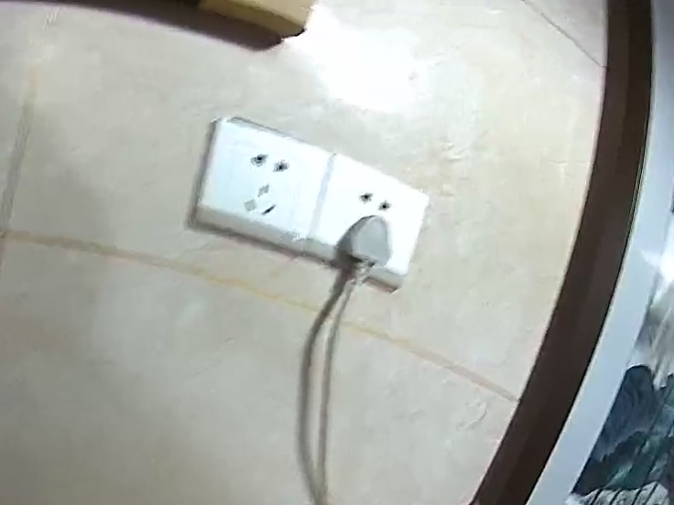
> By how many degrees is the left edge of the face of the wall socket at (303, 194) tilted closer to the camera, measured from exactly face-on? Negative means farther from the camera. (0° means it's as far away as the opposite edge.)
19
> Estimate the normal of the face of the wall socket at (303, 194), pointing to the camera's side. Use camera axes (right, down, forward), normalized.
(0.38, 0.05, -0.92)
